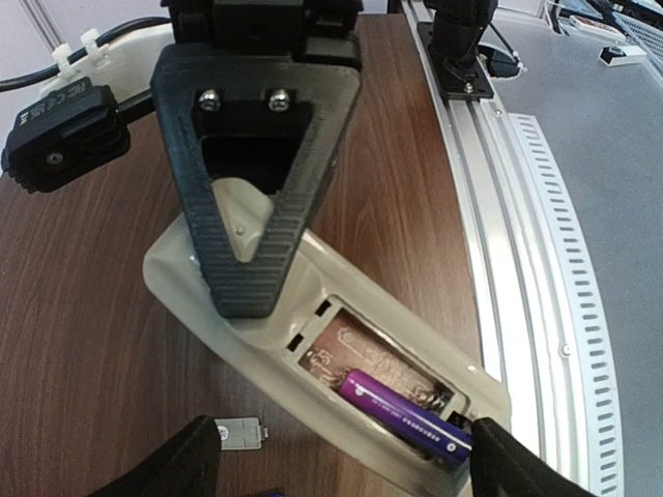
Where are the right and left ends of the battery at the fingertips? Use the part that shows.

(469,454) and (344,379)

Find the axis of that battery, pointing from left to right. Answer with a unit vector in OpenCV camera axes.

[0.82, 0.52, -0.22]

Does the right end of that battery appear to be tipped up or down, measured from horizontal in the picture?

down

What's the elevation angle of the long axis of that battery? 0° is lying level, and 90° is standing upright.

6 degrees

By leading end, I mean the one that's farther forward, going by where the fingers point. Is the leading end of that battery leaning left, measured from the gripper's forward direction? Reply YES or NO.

YES

